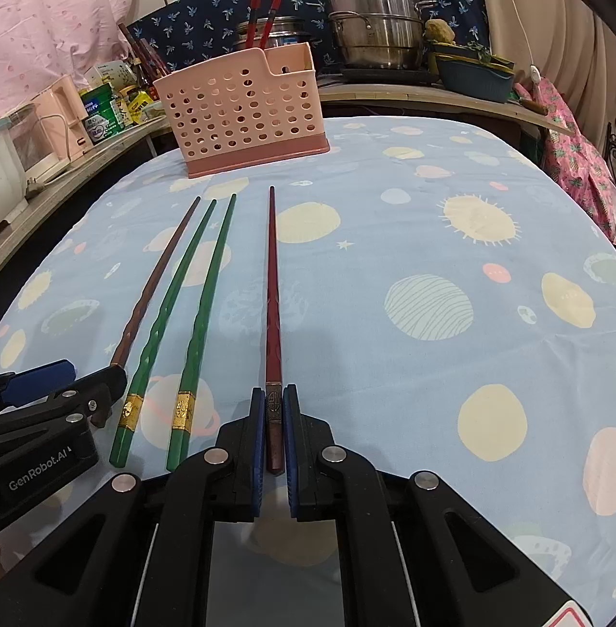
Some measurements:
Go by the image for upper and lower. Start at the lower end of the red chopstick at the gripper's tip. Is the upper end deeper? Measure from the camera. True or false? true
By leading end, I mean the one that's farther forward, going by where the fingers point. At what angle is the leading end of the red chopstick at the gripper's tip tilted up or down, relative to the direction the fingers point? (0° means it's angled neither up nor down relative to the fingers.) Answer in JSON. {"direction": "up", "degrees": 34}
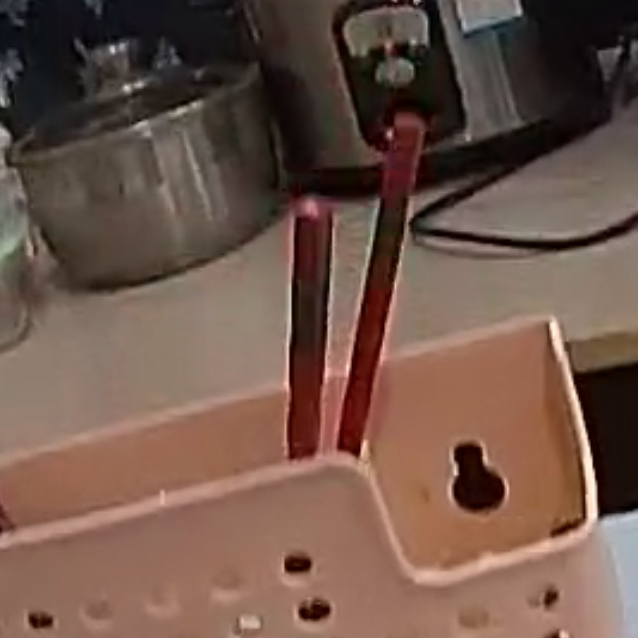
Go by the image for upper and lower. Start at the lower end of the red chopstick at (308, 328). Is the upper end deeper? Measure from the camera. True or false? false
